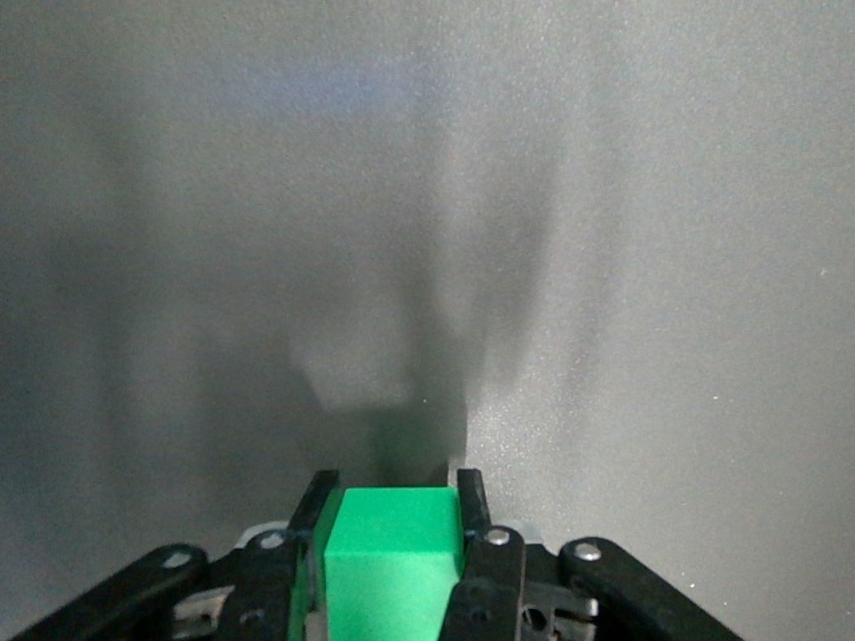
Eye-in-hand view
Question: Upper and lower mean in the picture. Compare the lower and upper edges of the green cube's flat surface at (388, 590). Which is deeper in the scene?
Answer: Lower

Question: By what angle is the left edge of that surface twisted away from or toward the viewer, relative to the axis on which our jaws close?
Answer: 1 degree away

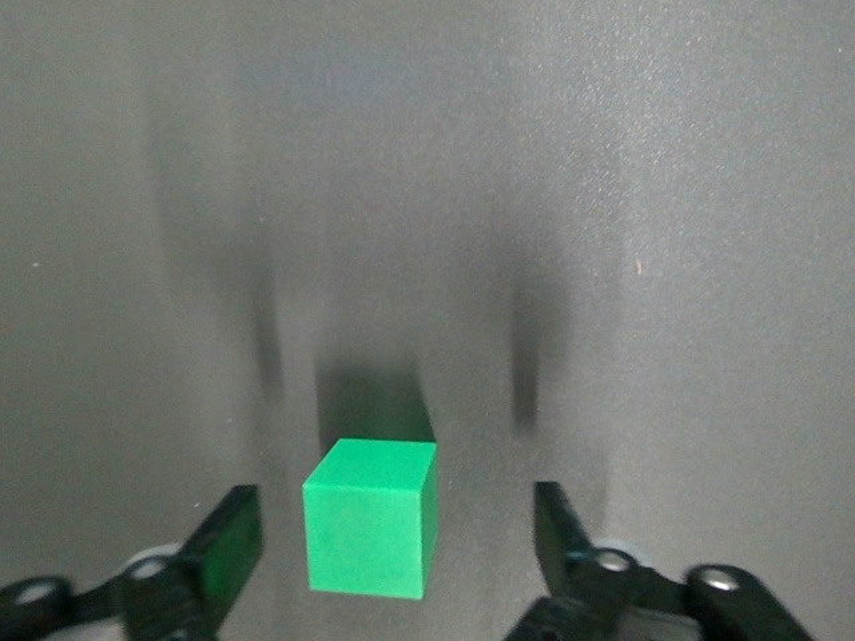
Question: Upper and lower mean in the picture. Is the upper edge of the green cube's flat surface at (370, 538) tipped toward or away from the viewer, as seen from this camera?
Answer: Toward

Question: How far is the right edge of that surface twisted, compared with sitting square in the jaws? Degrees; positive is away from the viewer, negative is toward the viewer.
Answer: -8

